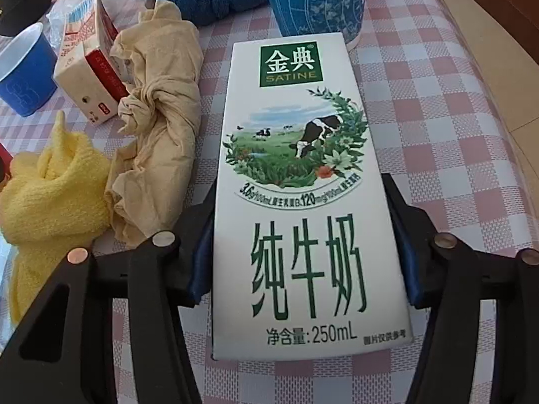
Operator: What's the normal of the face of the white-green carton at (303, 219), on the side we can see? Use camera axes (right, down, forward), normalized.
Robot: x=-0.18, y=-0.40, z=-0.90
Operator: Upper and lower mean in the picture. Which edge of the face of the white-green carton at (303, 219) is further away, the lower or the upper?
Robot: upper
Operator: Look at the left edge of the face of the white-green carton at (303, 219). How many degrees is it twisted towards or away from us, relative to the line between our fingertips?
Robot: 6° away
